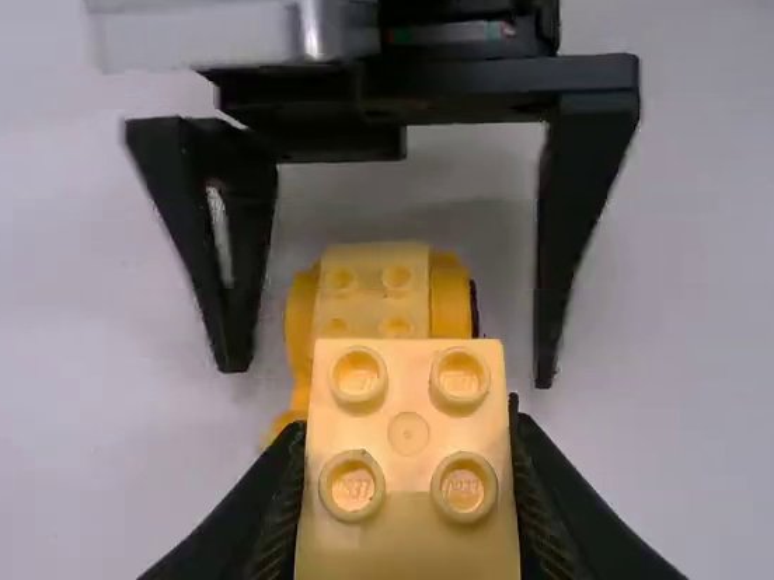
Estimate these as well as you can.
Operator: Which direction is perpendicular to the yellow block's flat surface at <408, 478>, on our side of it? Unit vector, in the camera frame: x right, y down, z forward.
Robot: [-0.04, -0.41, -0.91]
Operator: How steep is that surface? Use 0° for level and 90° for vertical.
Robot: 8°
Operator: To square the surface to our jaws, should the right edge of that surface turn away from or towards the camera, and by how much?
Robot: 0°
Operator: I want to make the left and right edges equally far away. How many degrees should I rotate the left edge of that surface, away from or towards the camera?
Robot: 0°
